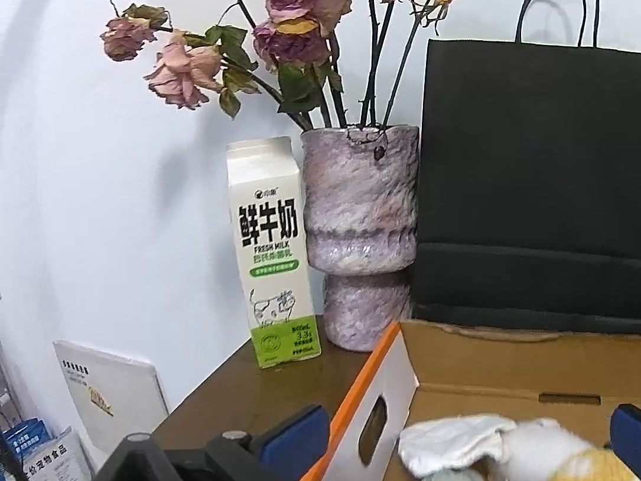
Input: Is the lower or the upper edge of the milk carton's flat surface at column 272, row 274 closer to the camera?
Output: upper
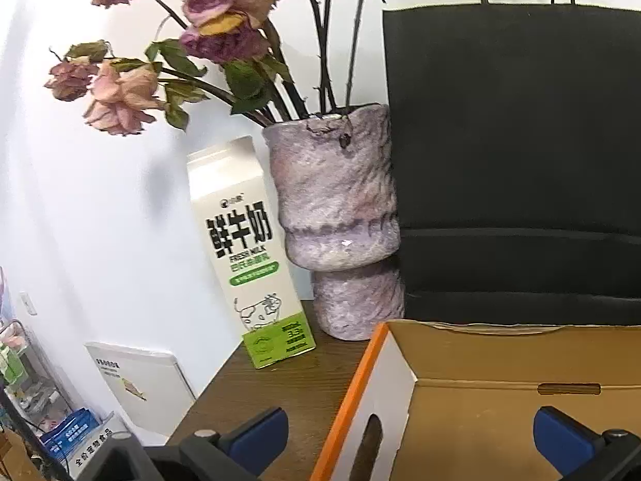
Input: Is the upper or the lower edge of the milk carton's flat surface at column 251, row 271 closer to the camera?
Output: upper
